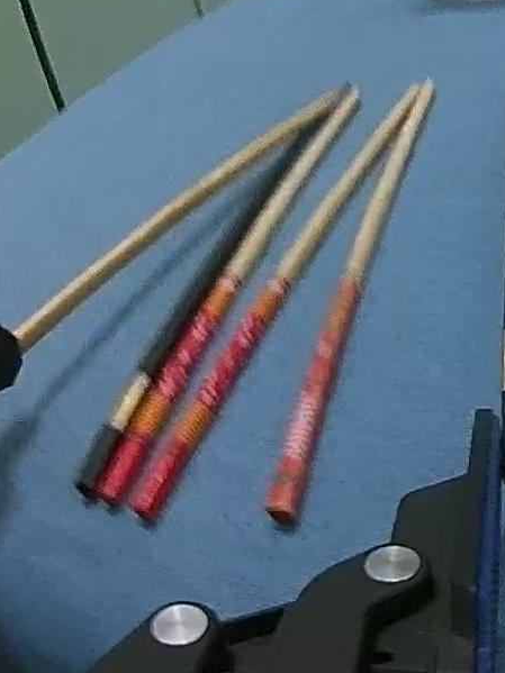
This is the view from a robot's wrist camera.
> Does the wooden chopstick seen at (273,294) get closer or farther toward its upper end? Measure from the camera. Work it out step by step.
Ends: upper (423,80); lower (140,517)
Axis, lower to upper (right, down, forward): [0.44, -0.67, 0.60]
Result: farther
